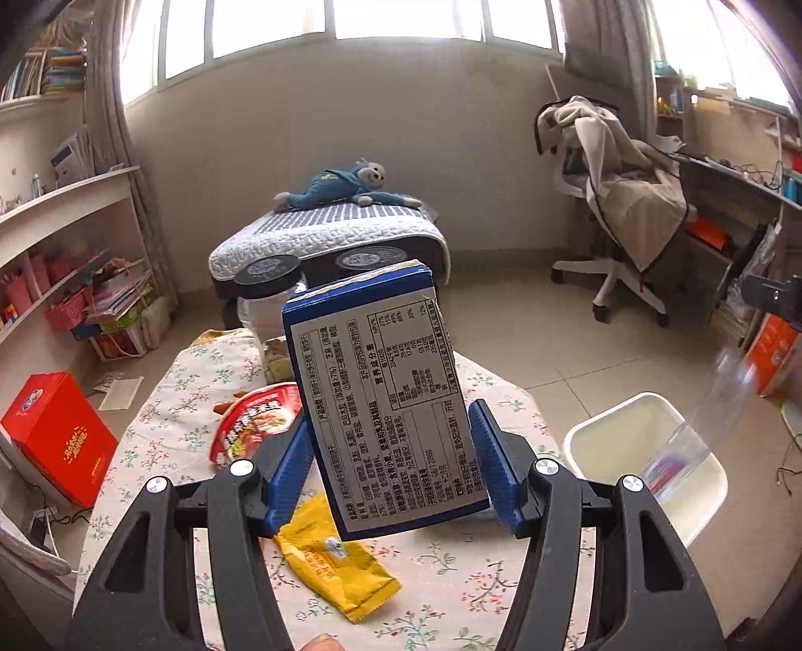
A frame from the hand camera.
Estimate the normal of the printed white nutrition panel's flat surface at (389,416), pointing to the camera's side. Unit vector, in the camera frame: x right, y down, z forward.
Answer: x=0.00, y=-0.17, z=-0.99
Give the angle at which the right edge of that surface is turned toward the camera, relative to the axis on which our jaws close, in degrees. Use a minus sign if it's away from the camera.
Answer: 2
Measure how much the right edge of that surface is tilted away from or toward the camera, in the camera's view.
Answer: 2° toward.
